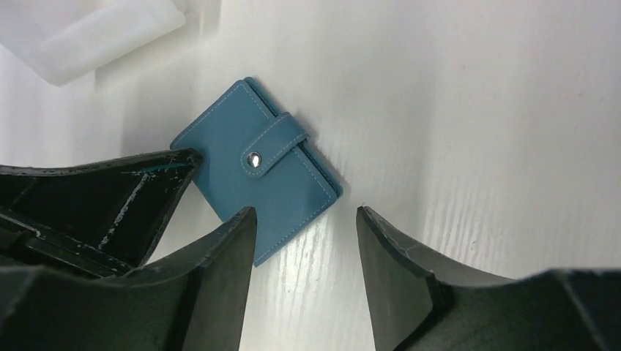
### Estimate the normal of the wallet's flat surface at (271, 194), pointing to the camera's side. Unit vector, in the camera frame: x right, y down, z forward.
(-0.27, -0.01, -0.96)

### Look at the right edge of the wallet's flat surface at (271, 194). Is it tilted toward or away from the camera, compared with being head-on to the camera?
toward the camera

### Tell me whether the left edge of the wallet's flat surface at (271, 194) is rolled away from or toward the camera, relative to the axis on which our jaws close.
away from the camera

